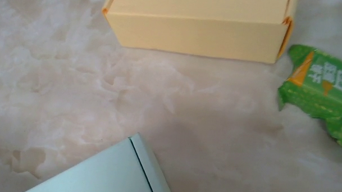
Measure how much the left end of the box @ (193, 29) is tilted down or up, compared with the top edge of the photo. 2° up
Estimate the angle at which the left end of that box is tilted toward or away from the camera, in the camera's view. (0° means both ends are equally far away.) 19° away from the camera
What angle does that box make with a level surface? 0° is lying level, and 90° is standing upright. 3°
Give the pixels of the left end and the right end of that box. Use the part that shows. (103, 26) and (291, 34)
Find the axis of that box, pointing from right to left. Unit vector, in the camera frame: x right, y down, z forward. [-0.93, -0.14, 0.34]
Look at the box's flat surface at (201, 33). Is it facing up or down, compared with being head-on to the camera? Down
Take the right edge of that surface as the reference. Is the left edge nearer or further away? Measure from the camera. Further away
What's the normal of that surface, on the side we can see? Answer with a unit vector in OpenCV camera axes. [-0.30, 0.84, -0.45]
